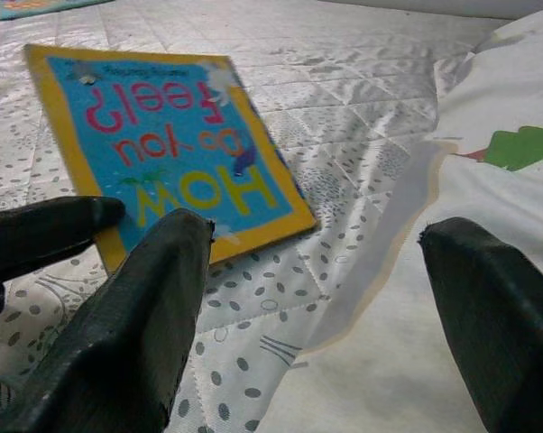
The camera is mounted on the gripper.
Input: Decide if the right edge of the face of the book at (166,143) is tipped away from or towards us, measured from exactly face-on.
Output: Away.
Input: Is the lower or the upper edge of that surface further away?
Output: Upper.
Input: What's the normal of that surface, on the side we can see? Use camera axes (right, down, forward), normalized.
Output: [0.47, -0.42, -0.78]
